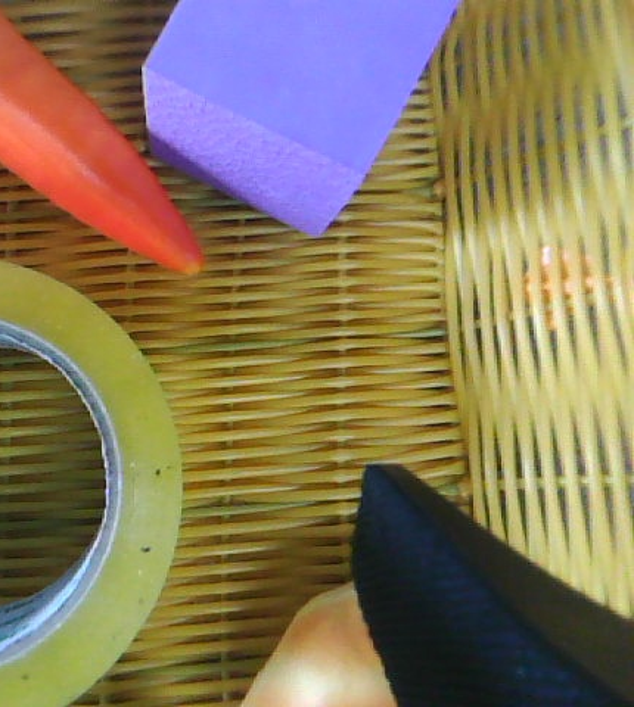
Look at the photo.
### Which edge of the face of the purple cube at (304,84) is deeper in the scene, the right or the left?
right

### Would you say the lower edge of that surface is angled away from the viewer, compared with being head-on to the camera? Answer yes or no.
no

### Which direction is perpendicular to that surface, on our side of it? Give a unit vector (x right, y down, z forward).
(0.22, -0.12, -0.97)

